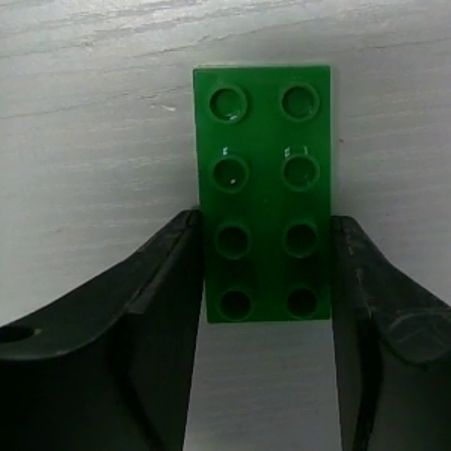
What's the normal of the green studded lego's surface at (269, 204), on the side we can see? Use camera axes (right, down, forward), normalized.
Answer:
x=-0.08, y=0.33, z=-0.94
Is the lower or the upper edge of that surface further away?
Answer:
Lower.
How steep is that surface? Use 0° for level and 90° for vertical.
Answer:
1 degree.
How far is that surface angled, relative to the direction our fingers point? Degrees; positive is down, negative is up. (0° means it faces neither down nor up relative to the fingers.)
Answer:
-38
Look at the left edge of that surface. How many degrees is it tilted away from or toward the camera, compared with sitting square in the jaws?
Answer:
2 degrees toward.
